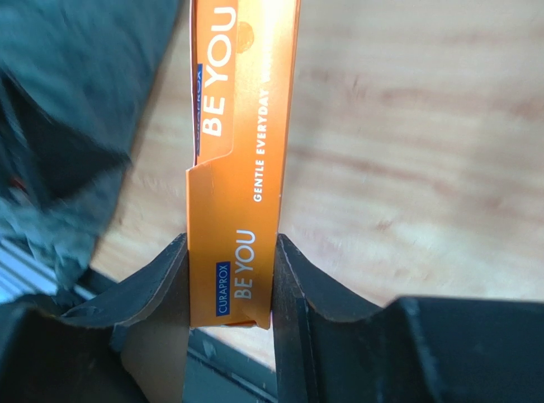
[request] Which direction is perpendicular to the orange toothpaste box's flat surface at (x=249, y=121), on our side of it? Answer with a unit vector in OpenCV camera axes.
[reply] [-0.01, 0.27, -0.96]
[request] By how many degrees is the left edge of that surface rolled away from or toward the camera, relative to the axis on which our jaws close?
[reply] 6° away from the camera
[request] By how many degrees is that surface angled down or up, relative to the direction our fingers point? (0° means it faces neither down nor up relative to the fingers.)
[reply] 35° up
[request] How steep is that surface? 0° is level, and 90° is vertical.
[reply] 34°
